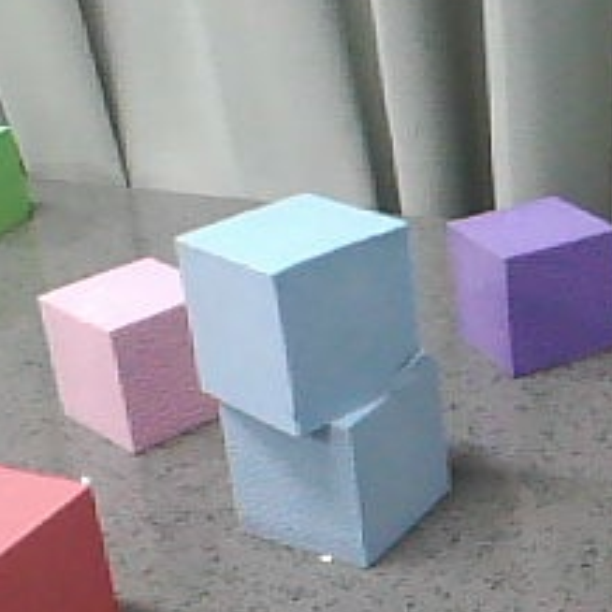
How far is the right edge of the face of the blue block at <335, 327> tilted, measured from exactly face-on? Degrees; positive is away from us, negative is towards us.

42

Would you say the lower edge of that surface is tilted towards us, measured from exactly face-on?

No

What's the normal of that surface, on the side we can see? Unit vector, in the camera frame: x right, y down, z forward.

(0.63, 0.22, -0.74)

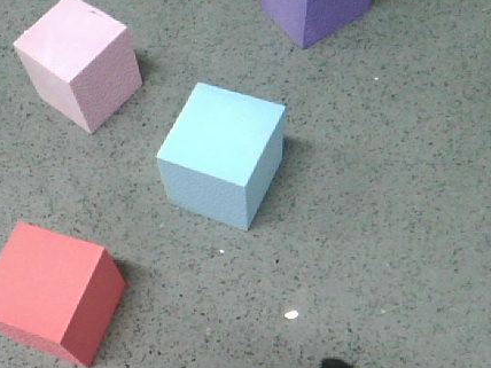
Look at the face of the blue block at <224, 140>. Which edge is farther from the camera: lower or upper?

The upper edge

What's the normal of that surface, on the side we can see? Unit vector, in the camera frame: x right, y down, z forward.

(-0.03, -0.51, -0.86)

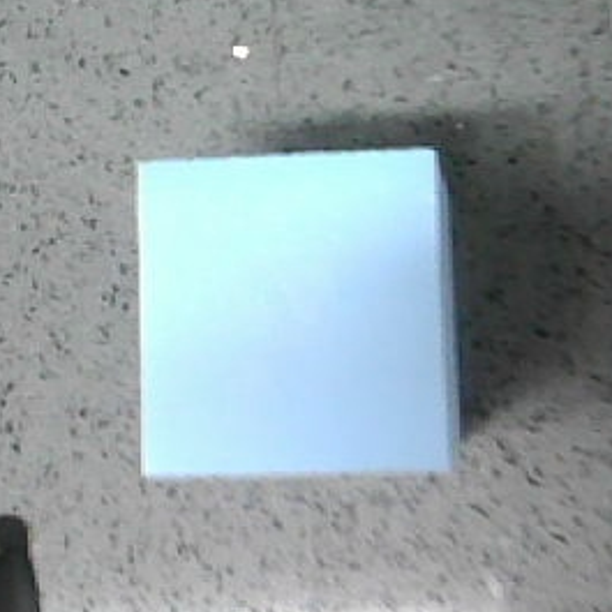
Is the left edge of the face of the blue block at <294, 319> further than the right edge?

Yes

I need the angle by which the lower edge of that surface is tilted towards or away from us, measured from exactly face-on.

Towards us by 4 deg

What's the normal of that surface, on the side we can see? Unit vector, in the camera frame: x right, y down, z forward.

(-0.17, -0.08, -0.98)

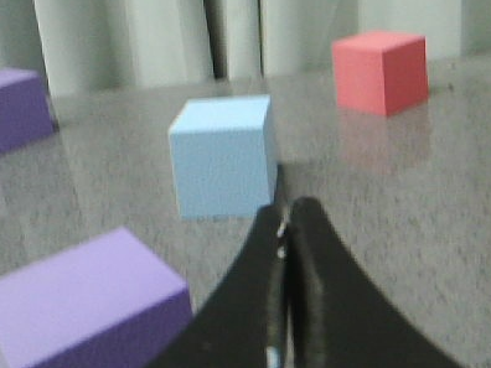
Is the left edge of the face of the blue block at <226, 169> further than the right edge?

Yes

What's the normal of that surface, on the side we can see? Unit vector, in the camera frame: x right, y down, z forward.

(-0.10, 0.43, -0.89)

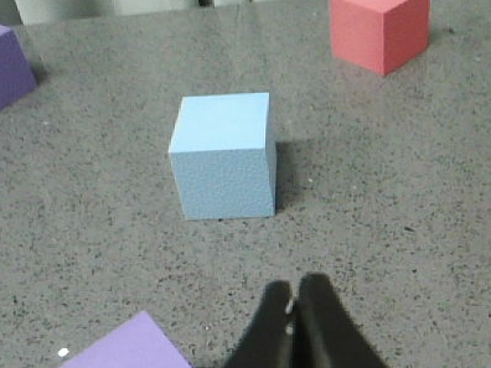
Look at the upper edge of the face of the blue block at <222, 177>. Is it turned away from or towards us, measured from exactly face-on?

Towards us

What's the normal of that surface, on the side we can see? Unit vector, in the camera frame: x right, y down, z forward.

(-0.06, 0.67, -0.74)

